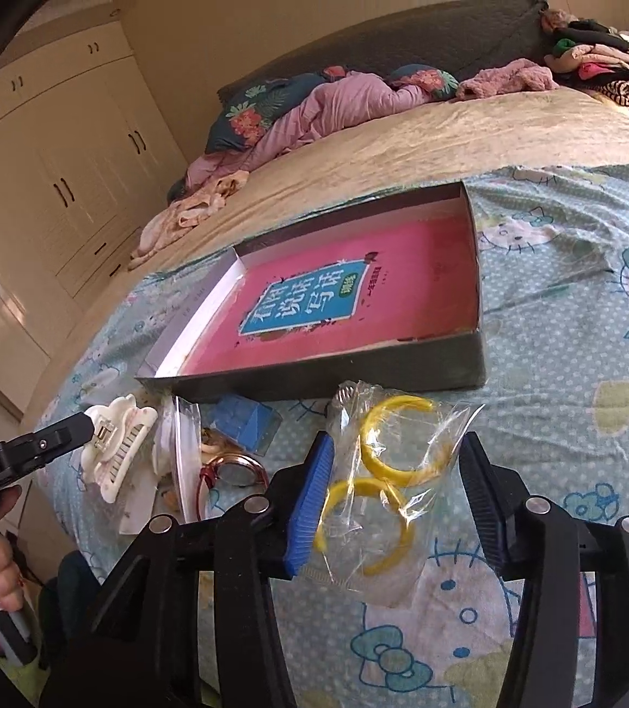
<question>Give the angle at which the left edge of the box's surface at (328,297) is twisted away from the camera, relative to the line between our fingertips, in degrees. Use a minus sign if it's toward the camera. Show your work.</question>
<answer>Normal (right, down, forward): x=-0.45, y=-0.65, z=-0.61
Line between the fingertips: x=0.97, y=0.00, z=-0.24
Result: 17</answer>
